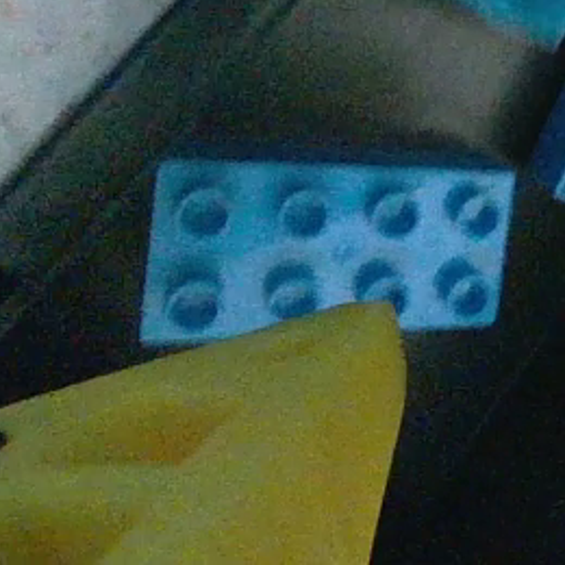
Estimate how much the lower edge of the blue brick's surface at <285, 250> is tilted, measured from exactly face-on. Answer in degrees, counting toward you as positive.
-18
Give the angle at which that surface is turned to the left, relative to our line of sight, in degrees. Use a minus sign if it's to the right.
-5
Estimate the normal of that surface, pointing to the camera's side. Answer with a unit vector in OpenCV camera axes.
[0.09, 0.34, -0.94]
